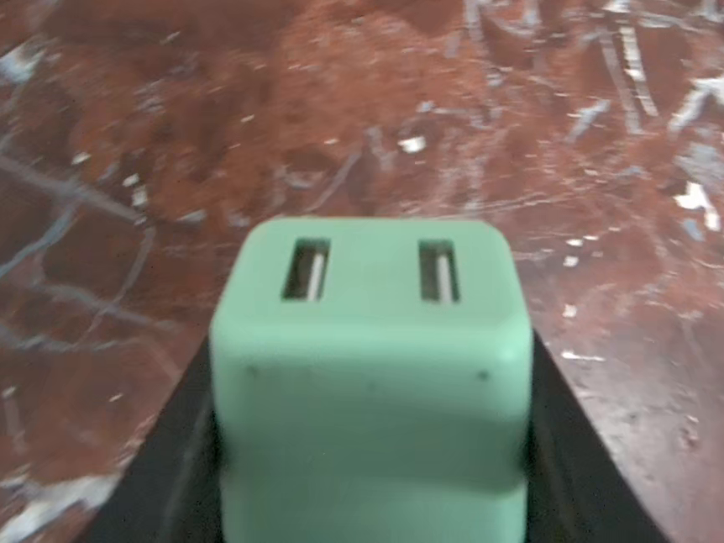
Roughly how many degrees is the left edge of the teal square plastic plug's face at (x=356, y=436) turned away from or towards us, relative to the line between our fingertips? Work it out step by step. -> Normal (right, down, forward): [-0.05, 0.57, -0.82]
Line between the fingertips: [1.00, 0.00, -0.03]
Result: 1° away from us
